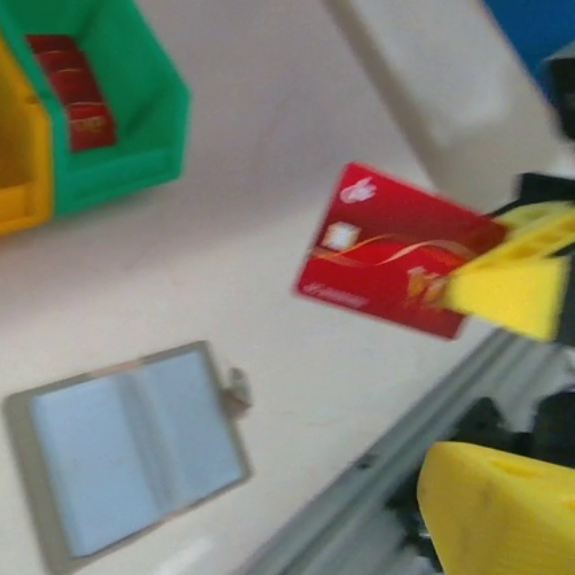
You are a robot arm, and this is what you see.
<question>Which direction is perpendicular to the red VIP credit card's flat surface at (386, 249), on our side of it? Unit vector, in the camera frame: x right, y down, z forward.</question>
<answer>x=0.45, y=0.31, z=-0.84</answer>
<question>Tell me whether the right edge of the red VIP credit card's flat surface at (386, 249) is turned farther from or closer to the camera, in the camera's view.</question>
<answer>farther from the camera</answer>
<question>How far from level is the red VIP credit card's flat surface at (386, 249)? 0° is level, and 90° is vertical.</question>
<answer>41 degrees</answer>
